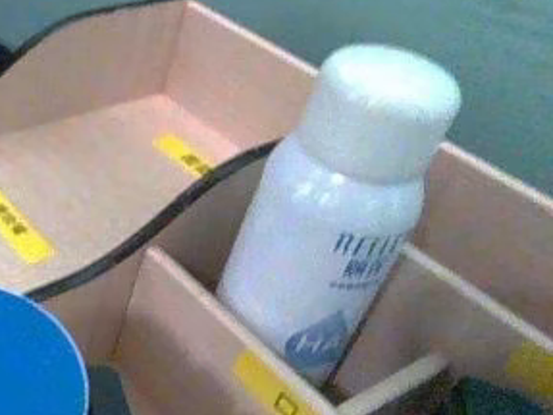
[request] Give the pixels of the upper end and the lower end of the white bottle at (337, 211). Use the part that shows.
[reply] (409, 52) and (269, 361)
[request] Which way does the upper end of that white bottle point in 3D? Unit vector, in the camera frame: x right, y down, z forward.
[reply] (0.31, -0.82, -0.48)
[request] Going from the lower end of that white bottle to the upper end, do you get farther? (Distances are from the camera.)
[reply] no
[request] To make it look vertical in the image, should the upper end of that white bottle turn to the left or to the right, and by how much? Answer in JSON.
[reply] {"turn": "left", "degrees": 24}
